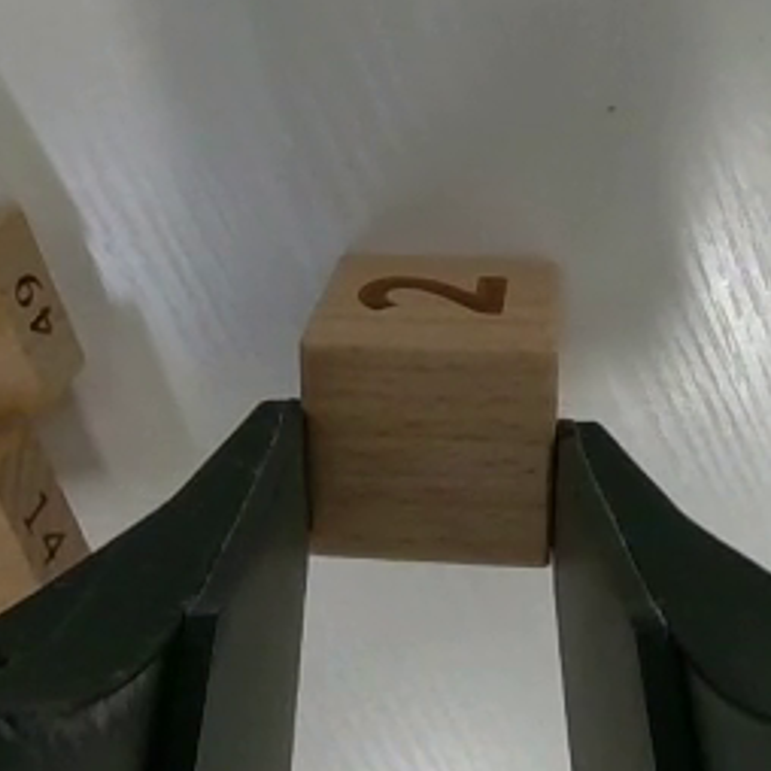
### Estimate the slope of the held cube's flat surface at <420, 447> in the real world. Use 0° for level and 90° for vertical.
3°

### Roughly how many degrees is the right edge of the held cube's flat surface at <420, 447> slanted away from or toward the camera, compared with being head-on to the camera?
toward the camera by 9°

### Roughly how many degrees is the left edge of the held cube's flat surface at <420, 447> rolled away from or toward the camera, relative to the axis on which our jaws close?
away from the camera by 7°

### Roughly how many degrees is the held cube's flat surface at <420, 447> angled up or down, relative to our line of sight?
down by 29°

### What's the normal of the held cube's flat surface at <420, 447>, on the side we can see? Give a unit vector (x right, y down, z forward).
x=-0.16, y=0.43, z=-0.89

